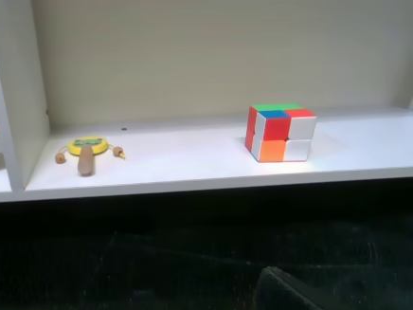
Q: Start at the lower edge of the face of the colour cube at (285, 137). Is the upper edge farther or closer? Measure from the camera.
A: Closer
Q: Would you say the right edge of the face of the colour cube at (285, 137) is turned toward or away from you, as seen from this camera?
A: Away
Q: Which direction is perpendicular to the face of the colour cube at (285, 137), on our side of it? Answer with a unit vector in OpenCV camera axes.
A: [0.19, 0.38, -0.90]
